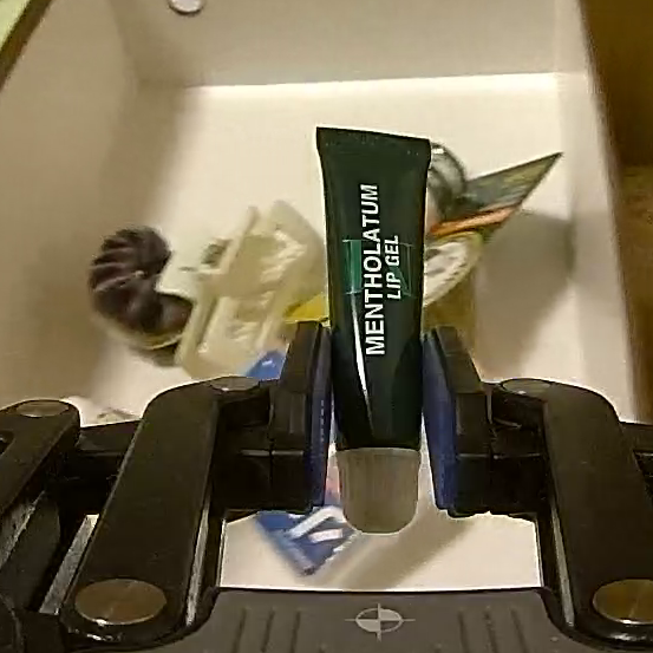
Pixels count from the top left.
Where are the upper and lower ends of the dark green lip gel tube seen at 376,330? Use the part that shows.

369,127 and 383,532

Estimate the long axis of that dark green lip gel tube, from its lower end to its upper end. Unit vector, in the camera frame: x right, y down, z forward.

(-0.03, -1.00, 0.03)

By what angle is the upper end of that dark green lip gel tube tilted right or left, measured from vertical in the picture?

2° left.

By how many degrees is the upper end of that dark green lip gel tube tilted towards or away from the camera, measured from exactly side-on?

1° away from the camera.

